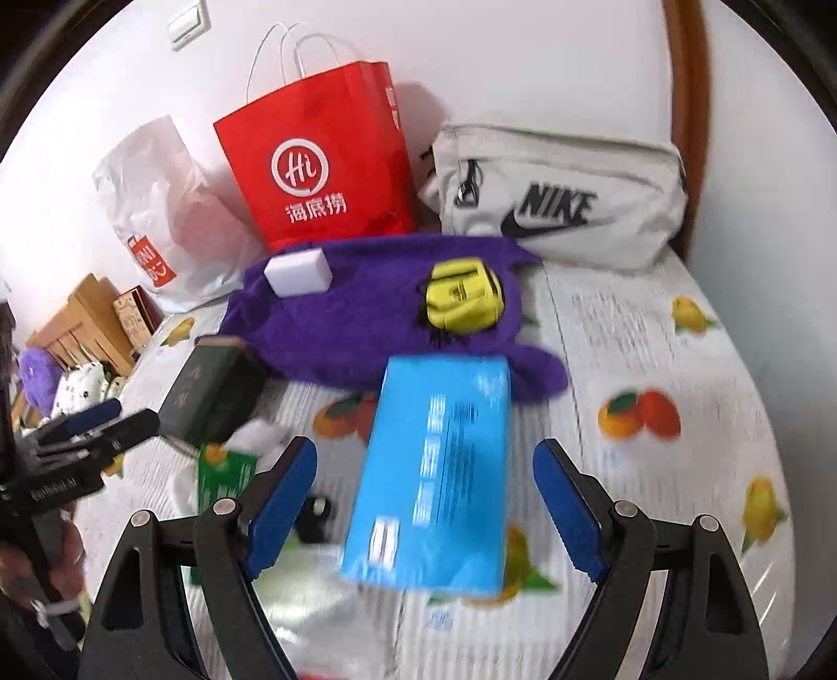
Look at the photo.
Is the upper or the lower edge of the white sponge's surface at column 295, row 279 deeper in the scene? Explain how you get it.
Normal (right, down, forward): x=-0.04, y=0.73, z=-0.68
Result: lower

